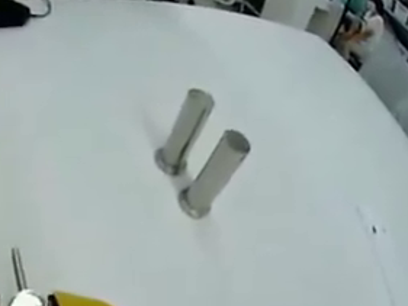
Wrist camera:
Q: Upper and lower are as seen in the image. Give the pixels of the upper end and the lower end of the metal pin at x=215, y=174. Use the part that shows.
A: x=241, y=134 and x=186, y=213
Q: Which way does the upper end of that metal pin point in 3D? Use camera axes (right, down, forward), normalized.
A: x=0.44, y=-0.68, z=-0.60
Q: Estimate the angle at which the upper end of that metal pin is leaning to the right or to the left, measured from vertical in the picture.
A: 35 degrees to the right
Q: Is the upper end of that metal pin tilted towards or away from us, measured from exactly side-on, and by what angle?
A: 39 degrees towards us
